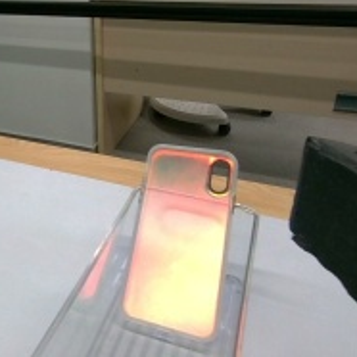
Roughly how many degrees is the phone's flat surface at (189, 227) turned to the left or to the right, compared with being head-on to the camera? 1° to the left
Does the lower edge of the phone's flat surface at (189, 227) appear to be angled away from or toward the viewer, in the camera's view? toward the viewer
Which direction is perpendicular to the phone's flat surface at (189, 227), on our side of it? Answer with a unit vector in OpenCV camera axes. x=-0.05, y=-0.37, z=-0.93
